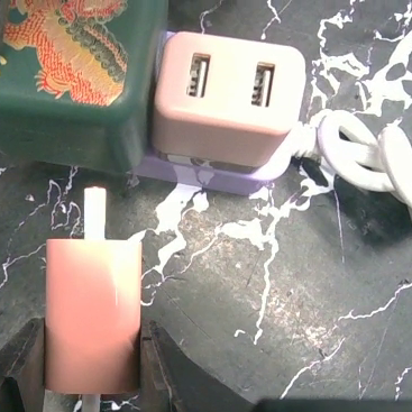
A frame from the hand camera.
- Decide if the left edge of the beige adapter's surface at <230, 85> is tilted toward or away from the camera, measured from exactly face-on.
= Toward
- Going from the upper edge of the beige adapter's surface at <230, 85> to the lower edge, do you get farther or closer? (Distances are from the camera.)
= Closer
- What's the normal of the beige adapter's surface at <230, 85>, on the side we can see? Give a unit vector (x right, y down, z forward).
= x=0.16, y=-0.17, z=-0.97
